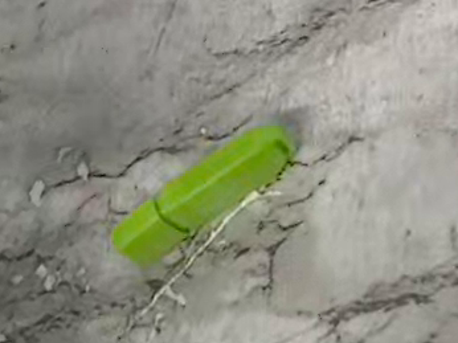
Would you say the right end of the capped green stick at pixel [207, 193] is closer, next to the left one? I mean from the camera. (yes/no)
Yes.
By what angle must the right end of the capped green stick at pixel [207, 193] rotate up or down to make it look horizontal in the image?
Turn it down by 36°.
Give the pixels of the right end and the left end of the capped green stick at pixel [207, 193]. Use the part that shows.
[289, 133] and [119, 257]
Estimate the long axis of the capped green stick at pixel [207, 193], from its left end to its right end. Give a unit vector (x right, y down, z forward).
x=0.81, y=-0.55, z=-0.23
